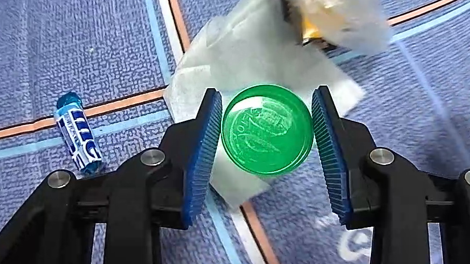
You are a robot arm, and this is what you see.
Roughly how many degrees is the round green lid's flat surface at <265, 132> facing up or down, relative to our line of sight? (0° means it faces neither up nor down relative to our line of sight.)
down by 2 degrees
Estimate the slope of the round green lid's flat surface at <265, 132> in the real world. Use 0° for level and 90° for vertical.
20 degrees
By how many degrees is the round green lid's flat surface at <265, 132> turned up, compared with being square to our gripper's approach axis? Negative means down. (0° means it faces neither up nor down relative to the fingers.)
33
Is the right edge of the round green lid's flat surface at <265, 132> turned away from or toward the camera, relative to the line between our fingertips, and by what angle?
toward by 2 degrees
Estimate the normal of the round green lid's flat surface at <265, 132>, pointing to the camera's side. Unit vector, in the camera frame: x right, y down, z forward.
[-0.12, 0.04, -0.99]
